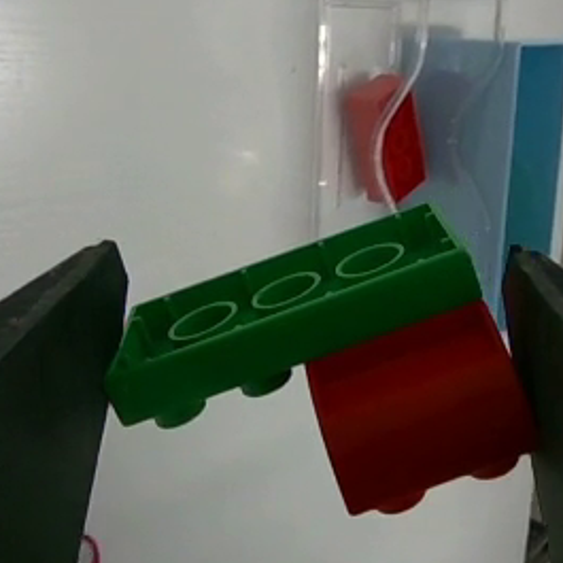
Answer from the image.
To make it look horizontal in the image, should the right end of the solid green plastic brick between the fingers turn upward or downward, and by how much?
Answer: Turn it down by 22 deg.
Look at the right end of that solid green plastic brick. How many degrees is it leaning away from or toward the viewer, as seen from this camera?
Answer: Toward by 4 deg.
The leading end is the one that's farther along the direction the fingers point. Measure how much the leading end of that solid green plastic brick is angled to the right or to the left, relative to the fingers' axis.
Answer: Right by 71 deg.
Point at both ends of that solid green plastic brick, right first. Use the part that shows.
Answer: (462, 242) and (106, 389)
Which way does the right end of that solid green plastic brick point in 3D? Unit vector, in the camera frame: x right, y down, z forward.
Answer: x=0.93, y=-0.37, z=-0.06
